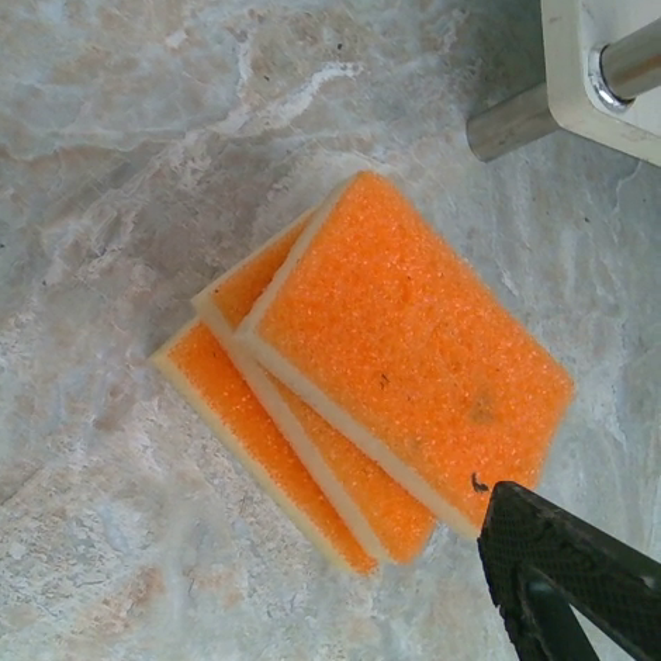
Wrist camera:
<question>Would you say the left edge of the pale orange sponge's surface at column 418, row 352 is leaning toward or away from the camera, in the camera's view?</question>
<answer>toward</answer>
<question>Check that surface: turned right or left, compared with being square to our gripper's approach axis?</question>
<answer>right</answer>
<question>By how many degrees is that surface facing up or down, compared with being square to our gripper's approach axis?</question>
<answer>34 degrees up</answer>
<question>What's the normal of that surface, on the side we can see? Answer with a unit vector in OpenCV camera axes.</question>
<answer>[0.59, -0.11, -0.80]</answer>
